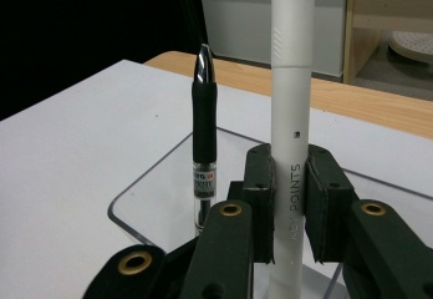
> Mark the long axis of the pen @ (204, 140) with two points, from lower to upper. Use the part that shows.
(205, 234) and (204, 44)
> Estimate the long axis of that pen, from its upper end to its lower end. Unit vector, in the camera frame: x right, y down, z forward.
x=-0.01, y=0.95, z=0.32
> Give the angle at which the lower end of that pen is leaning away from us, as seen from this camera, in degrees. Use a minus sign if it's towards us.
19
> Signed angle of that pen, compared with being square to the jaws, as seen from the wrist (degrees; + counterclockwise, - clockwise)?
-3
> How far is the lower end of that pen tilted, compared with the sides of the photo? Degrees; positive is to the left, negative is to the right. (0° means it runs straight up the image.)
0
